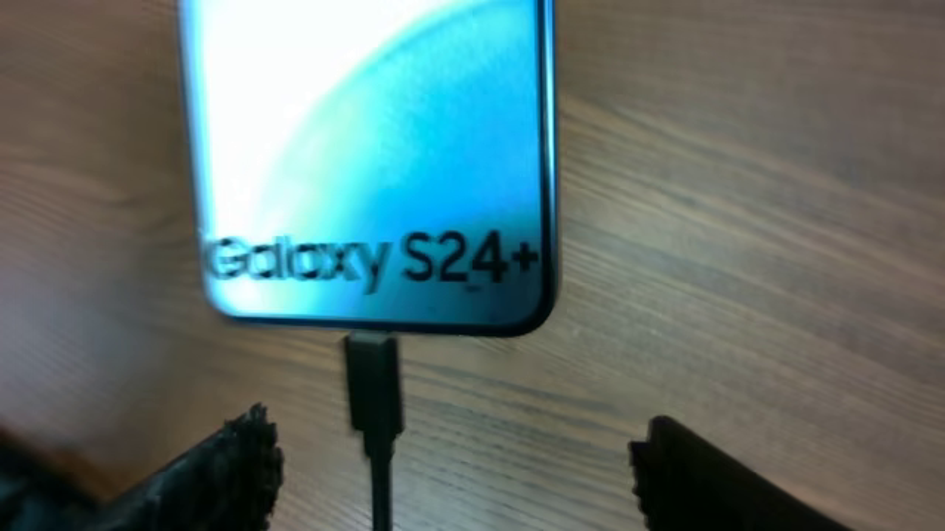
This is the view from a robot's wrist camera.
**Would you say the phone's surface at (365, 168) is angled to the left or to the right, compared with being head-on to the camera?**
Left.

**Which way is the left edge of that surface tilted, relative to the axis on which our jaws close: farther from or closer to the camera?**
Farther.

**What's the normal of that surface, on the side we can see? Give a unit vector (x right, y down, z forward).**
x=-0.26, y=0.08, z=-0.96

